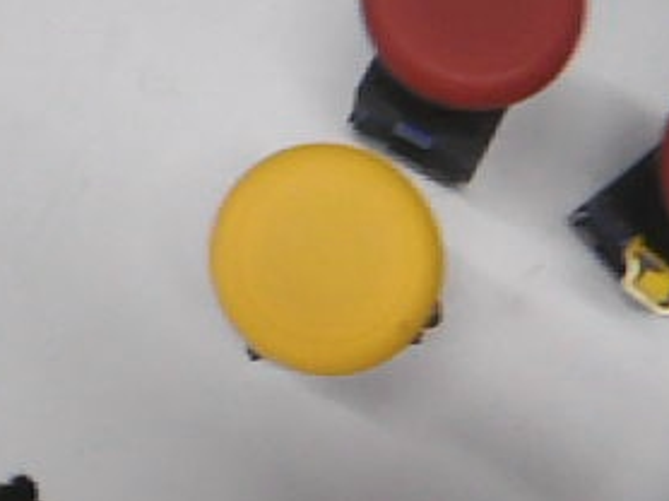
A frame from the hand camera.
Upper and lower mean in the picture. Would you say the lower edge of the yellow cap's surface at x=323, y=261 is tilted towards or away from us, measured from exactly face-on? towards us
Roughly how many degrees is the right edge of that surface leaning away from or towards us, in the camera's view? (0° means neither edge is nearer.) towards us by 1 degree
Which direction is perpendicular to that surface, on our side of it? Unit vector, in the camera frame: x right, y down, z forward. [-0.01, -0.16, -0.99]
